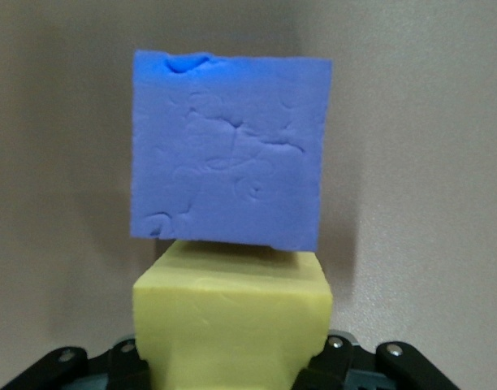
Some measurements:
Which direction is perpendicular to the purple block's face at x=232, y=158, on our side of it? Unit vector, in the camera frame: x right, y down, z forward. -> x=-0.15, y=0.11, z=-0.98
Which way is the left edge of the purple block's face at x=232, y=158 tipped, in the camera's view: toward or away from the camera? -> Away.
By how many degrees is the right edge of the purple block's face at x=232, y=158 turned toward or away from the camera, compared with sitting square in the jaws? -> Toward by 7°.
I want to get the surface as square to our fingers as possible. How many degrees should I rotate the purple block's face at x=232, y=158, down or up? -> 0°.
